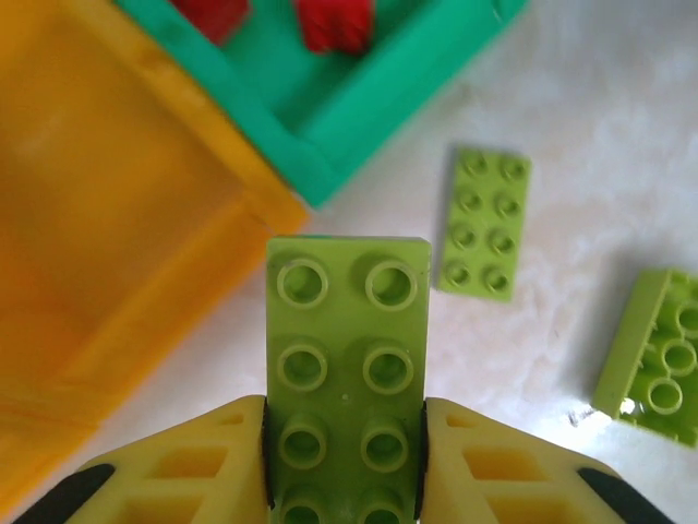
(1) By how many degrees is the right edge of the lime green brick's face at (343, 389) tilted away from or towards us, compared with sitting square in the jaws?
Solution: towards by 2 degrees
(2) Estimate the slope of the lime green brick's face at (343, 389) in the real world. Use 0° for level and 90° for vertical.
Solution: 6 degrees
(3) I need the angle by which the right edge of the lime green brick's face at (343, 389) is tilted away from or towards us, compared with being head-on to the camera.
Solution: towards by 2 degrees
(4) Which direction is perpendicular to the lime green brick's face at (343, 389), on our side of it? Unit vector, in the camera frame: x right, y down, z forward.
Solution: x=-0.02, y=0.04, z=-1.00
